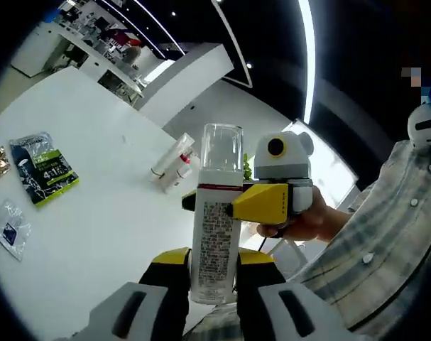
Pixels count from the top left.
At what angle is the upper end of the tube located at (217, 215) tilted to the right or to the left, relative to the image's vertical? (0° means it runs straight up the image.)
Right by 5°

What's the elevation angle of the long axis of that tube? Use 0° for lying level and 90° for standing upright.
43°

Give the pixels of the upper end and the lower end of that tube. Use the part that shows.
(223, 124) and (208, 303)

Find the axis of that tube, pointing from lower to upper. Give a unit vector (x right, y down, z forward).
(0.08, -0.98, 0.21)

